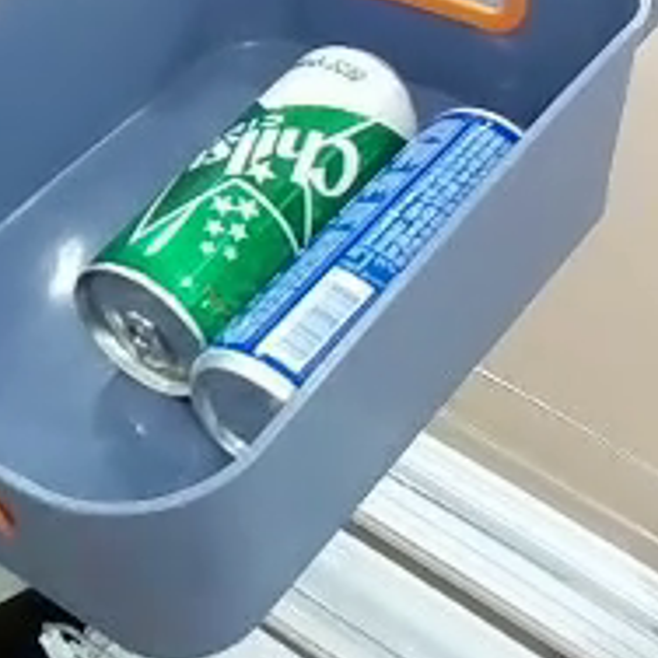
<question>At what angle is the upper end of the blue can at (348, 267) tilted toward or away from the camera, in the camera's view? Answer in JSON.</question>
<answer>{"direction": "away", "degrees": 34}</answer>
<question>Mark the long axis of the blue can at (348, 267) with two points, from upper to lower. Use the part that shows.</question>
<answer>(499, 112) and (198, 424)</answer>
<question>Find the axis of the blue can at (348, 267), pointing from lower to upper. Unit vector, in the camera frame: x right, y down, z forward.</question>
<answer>[0.59, -0.63, 0.51]</answer>
